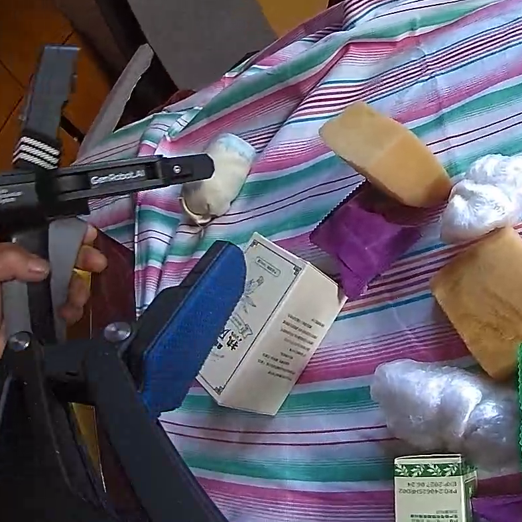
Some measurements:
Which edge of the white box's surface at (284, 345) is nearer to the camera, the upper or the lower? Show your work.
Normal (right, down, forward): [0.58, 0.39, -0.72]
Result: Upper.
